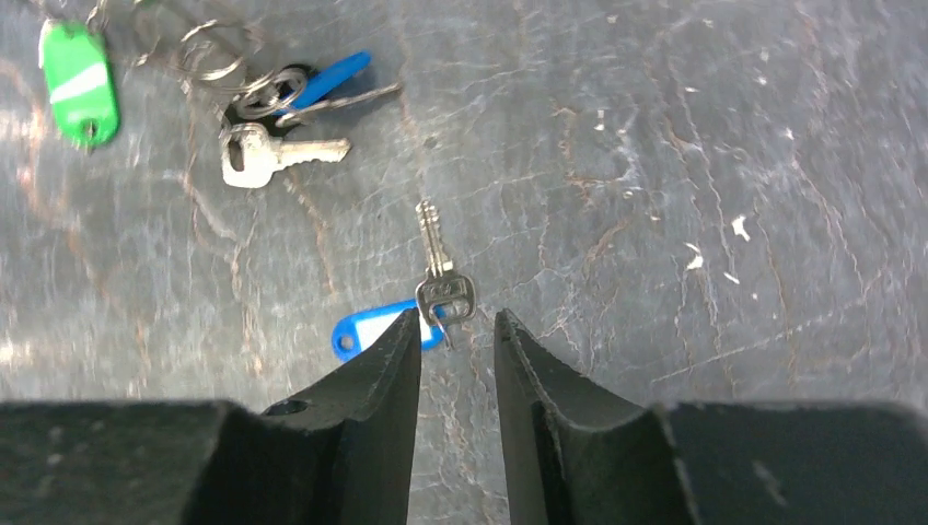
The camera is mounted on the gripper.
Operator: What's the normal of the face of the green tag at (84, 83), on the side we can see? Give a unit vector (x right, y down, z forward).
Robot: (0.10, -0.02, -1.00)
